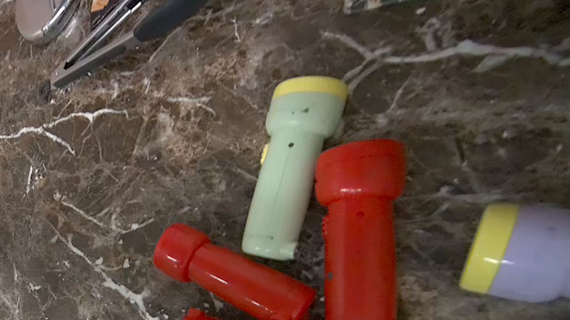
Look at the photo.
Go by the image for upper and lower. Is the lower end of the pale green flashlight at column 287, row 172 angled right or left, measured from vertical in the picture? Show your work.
Ends: lower column 266, row 258; upper column 310, row 76
Result: Left
